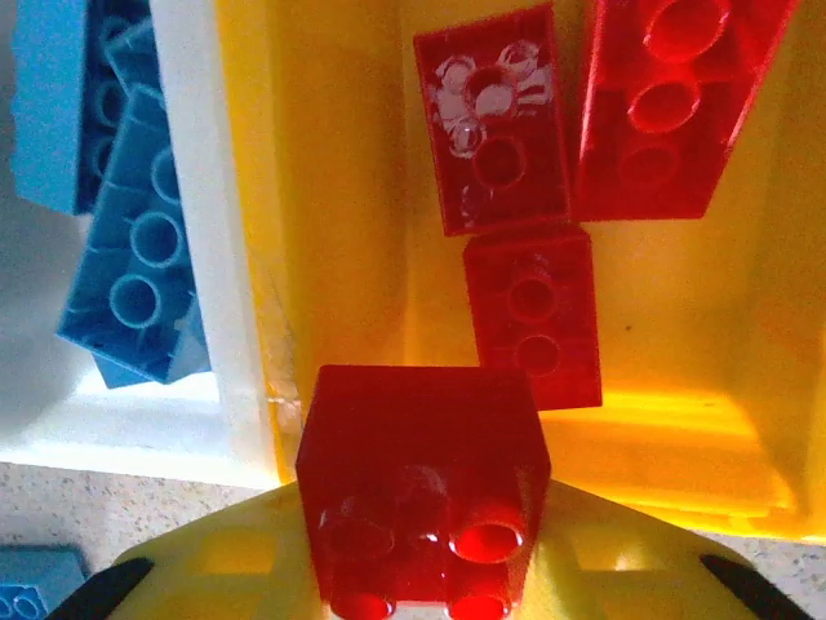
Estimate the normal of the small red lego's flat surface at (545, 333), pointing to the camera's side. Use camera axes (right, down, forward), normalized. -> [-0.12, 0.31, -0.94]
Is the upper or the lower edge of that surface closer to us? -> upper
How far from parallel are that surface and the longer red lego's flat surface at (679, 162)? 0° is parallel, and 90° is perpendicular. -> 35 degrees
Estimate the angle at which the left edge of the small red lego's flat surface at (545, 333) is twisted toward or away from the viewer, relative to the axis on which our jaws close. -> away by 6 degrees
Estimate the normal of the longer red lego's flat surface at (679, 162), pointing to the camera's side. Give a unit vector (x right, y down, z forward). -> [-0.19, 0.79, -0.58]
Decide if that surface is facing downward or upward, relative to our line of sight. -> down
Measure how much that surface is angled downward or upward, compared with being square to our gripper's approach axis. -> down by 28 degrees
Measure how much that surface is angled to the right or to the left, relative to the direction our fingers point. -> left by 12 degrees
